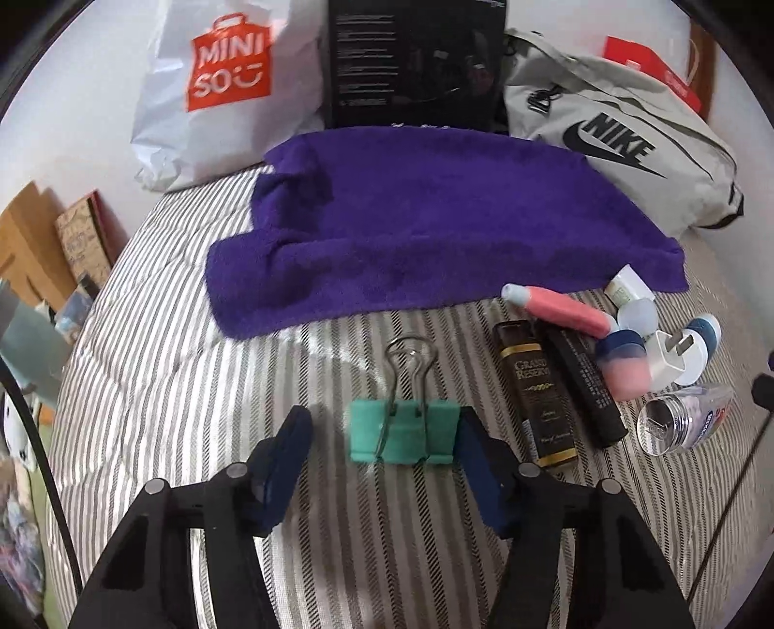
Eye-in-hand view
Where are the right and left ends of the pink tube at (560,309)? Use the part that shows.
(616,330) and (502,290)
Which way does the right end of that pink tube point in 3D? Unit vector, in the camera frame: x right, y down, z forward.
x=0.97, y=0.21, z=0.10
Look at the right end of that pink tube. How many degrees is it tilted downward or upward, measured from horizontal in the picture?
Down by 19°
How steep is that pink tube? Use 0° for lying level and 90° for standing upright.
12°
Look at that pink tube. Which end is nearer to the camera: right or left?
Left
